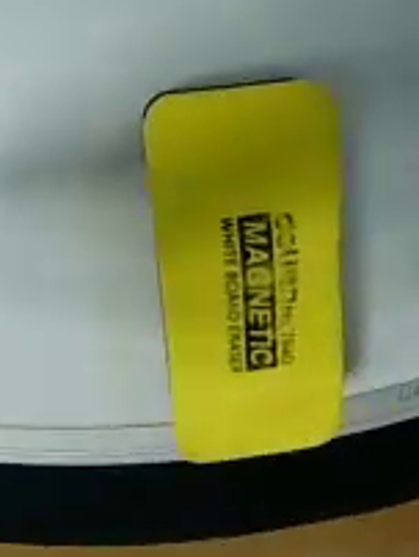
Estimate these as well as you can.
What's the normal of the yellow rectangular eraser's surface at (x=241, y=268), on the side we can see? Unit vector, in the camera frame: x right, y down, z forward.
(0.06, 0.33, -0.94)
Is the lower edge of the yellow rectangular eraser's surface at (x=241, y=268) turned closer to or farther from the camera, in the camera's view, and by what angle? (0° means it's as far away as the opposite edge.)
18 degrees farther from the camera.
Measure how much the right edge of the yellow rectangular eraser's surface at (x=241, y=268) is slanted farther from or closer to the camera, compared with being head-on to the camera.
7 degrees farther from the camera.
